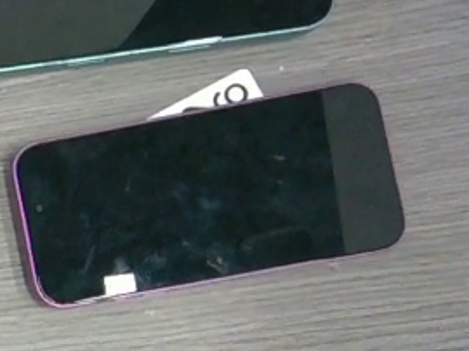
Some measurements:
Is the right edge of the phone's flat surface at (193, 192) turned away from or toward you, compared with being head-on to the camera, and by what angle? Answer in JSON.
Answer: {"direction": "away", "degrees": 25}
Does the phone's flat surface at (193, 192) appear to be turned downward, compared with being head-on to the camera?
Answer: Nope.
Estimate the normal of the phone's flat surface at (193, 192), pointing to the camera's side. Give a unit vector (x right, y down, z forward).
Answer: x=0.44, y=-0.21, z=-0.87
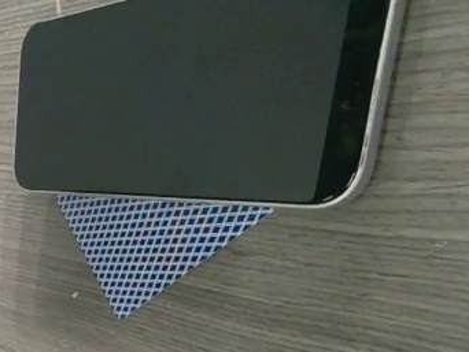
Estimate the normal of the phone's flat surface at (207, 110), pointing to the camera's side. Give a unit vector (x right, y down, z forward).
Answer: x=-0.49, y=-0.10, z=-0.87
